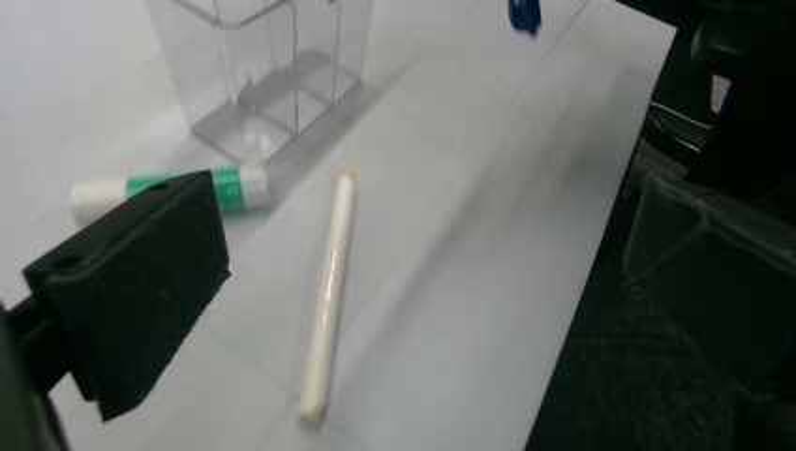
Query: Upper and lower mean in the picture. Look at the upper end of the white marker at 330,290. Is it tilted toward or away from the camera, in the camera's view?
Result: Away.
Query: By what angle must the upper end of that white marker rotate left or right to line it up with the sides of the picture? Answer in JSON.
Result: {"turn": "left", "degrees": 9}
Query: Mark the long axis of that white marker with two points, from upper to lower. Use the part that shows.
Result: 348,171 and 310,422
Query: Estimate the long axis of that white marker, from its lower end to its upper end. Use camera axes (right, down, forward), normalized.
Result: (0.05, -0.83, 0.55)
